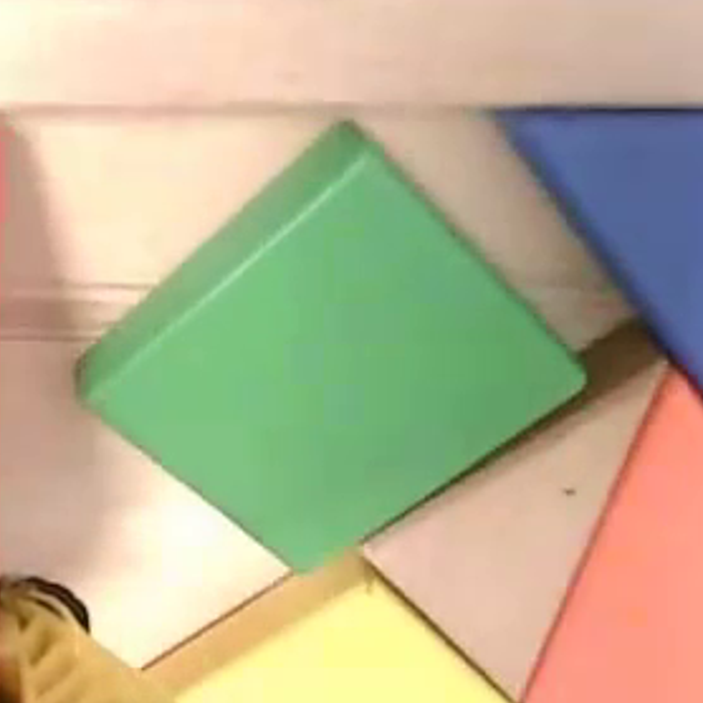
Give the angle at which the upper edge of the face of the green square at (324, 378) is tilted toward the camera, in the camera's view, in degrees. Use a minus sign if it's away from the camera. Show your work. Normal (right, down, forward): [0.21, 0.54, -0.82]
Result: 35
